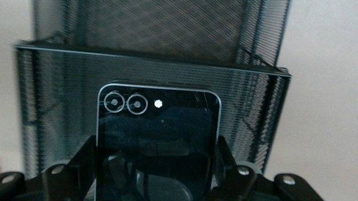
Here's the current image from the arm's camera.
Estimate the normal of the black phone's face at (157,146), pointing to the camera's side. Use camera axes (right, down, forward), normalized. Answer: x=0.07, y=0.24, z=-0.97
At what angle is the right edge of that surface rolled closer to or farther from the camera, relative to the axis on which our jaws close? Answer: farther by 2 deg
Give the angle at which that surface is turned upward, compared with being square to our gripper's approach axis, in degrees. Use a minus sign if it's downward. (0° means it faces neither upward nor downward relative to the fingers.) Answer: 2
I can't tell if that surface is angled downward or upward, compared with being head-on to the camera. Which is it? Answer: down
